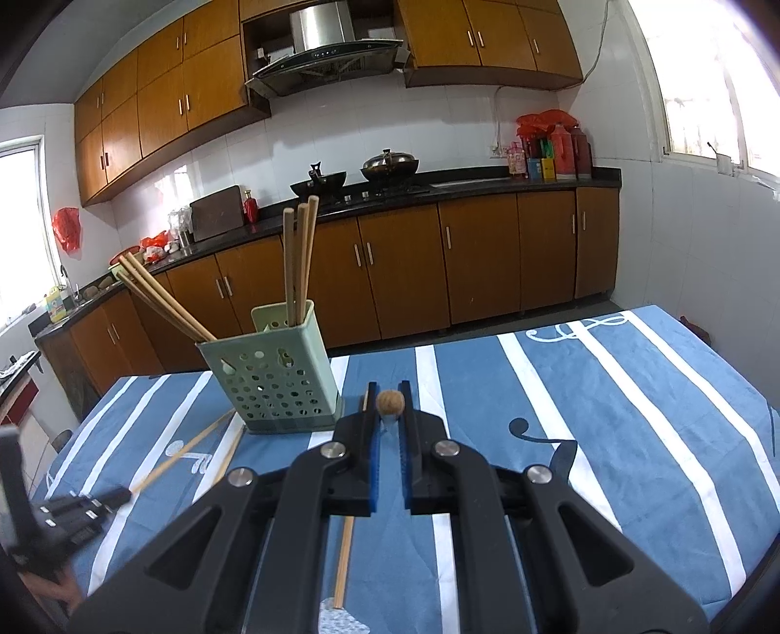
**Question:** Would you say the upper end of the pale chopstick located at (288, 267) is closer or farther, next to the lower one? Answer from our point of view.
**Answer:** Closer

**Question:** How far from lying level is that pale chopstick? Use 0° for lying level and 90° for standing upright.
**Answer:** 61 deg

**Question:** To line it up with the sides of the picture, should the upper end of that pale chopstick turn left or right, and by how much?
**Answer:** Turn it 1 deg right

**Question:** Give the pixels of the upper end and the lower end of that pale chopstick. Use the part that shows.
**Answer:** (289, 207) and (291, 326)

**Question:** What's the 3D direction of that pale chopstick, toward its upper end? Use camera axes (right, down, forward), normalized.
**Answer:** (0.21, -0.66, -0.72)

